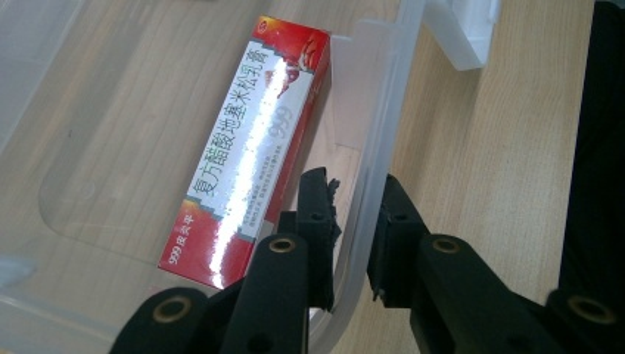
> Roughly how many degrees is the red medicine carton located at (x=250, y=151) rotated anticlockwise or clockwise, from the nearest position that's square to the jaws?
20° clockwise
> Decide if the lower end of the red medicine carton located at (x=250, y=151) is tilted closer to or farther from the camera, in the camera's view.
closer
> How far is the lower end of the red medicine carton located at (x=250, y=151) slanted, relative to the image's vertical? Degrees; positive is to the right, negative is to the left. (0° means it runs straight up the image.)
-21
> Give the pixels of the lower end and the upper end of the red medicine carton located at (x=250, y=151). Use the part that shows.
(x=201, y=283) and (x=301, y=19)
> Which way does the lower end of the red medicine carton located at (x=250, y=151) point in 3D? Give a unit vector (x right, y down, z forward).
[-0.31, 0.93, -0.20]
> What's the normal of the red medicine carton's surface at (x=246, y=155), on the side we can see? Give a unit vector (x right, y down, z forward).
[-0.07, -0.23, -0.97]
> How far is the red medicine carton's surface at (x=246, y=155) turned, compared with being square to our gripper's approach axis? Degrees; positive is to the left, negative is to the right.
4
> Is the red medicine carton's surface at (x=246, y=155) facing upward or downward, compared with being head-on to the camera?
up
